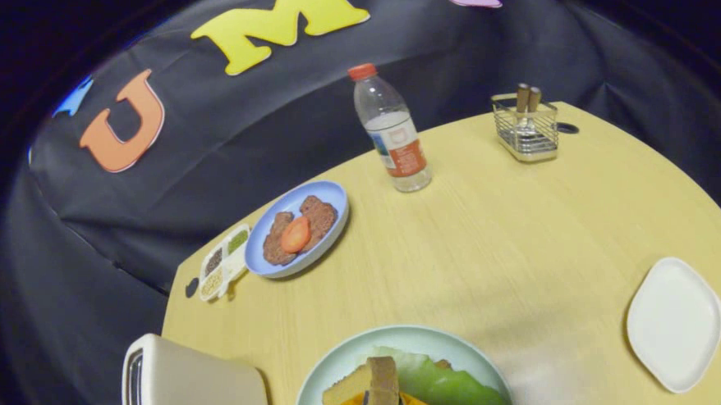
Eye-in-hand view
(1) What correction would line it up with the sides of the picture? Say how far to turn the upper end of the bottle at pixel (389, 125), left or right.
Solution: turn it right by 25°
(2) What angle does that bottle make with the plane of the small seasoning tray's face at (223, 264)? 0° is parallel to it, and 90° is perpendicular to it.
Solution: 83°
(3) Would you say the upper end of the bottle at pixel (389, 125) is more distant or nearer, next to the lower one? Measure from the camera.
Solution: nearer
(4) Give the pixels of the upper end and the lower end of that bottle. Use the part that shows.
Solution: (358, 65) and (417, 190)
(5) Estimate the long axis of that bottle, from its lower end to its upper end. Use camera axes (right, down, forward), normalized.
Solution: [-0.40, -0.78, -0.48]
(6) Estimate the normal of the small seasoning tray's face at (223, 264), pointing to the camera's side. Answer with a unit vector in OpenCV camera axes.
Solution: [-0.43, -0.70, -0.57]
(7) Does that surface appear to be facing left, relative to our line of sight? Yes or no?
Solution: yes
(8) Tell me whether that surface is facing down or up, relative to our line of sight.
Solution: up
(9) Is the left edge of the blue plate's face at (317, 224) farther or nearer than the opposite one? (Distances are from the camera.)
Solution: farther
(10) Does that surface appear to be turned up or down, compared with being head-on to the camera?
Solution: up
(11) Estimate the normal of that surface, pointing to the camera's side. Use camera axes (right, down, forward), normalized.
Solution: [-0.43, -0.68, -0.60]
